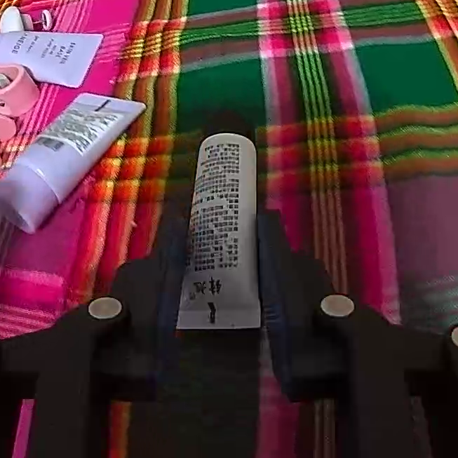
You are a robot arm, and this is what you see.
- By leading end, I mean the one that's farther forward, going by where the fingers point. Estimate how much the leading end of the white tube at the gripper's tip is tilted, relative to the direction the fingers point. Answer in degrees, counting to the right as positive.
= 4
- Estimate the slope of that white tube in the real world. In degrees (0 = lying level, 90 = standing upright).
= 0°
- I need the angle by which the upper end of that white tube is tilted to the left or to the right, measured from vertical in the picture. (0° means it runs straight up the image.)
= 3° right
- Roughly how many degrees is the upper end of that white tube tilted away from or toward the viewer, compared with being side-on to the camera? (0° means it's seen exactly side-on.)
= 25° away
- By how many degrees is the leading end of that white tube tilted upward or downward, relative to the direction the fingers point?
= 36° up
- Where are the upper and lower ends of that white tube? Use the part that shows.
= (227, 132) and (216, 331)
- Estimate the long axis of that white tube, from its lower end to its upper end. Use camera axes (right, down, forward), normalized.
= (0.04, -0.91, 0.41)
